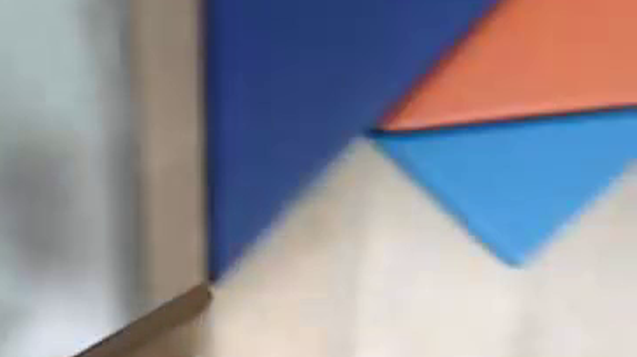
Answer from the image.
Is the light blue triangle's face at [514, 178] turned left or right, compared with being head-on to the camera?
Right
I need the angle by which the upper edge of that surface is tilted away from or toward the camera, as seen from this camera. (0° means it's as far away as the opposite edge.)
19 degrees toward the camera
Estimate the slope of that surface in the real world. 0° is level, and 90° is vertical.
2 degrees
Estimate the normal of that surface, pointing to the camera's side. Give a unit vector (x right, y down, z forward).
[0.26, 0.29, -0.92]
